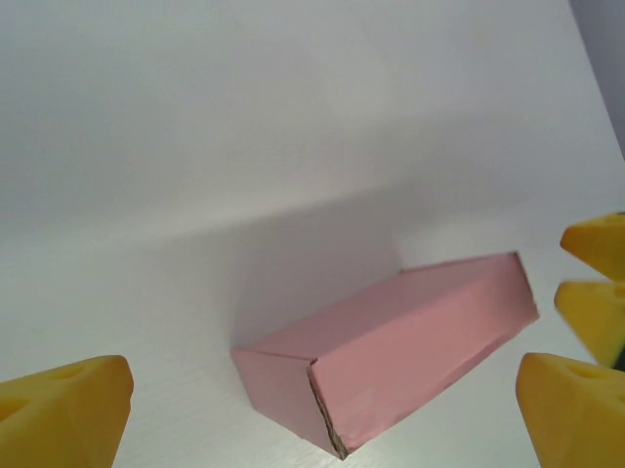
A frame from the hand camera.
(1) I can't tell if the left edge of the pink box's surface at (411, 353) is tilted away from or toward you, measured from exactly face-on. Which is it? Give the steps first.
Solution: Normal (right, down, forward): [0.45, -0.24, -0.86]
Result: toward
